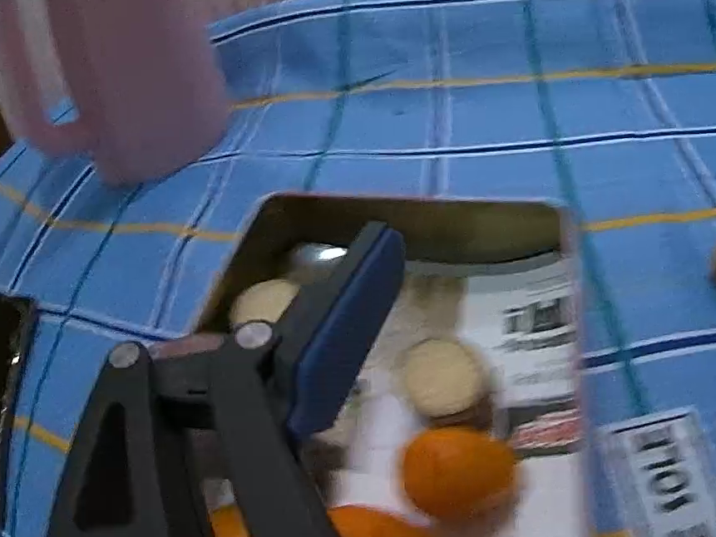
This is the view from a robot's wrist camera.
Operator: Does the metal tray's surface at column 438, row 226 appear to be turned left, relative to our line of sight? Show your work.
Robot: Normal (right, down, forward): [-0.29, 0.78, -0.55]
Result: yes
